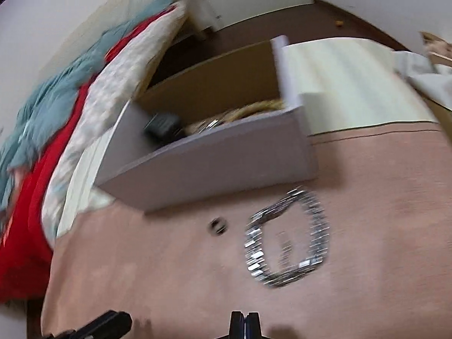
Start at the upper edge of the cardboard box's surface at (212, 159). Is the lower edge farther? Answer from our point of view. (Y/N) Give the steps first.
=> Normal (right, down, forward): (-0.06, 0.81, -0.59)
Result: Y
